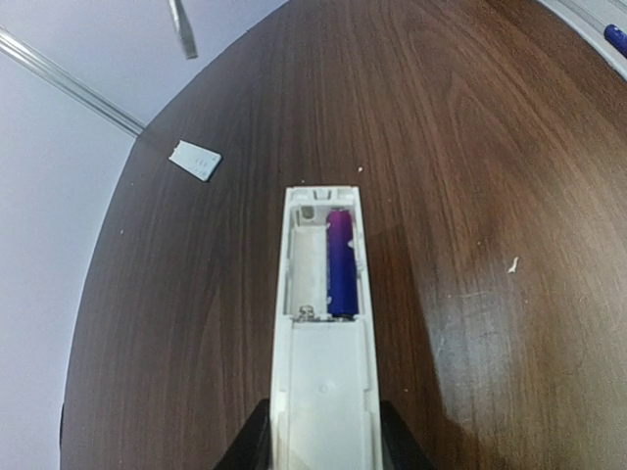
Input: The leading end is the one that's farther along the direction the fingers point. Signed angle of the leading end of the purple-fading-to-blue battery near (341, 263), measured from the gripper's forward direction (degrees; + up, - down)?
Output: 28
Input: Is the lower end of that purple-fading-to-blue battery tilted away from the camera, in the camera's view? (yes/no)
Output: no
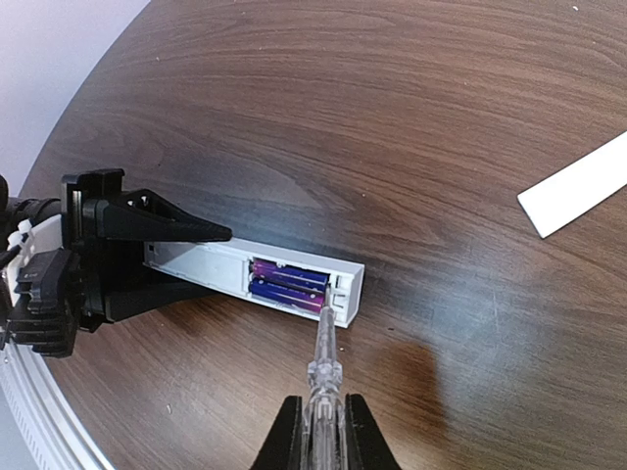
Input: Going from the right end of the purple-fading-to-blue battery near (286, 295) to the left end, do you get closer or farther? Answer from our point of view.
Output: farther
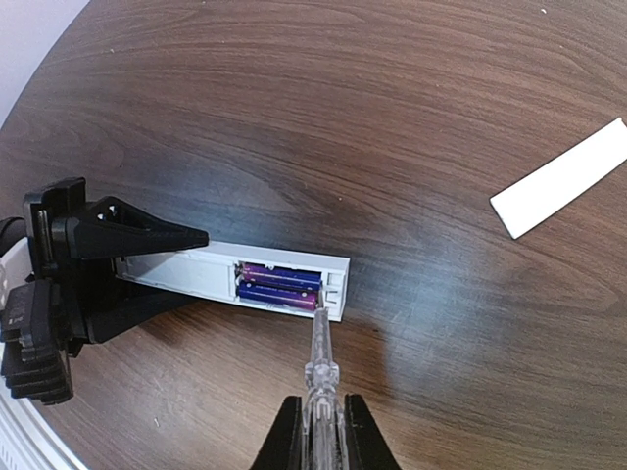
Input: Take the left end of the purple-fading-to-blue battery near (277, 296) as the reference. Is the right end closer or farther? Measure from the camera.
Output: closer
